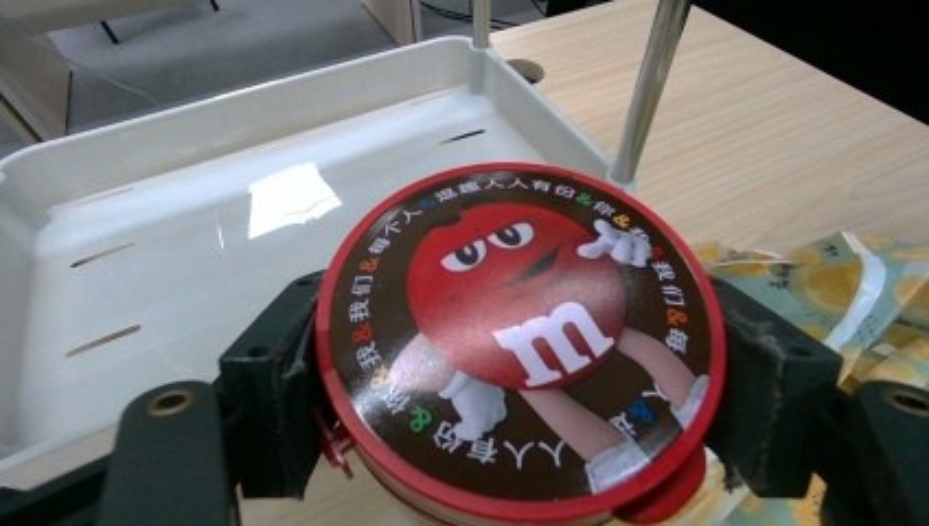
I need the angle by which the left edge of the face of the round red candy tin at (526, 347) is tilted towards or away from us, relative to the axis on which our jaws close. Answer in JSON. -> {"direction": "none", "degrees": 0}
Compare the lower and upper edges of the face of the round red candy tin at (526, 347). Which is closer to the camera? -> The lower edge
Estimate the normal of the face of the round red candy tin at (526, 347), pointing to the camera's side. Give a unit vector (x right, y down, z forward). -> x=0.00, y=-0.59, z=-0.81
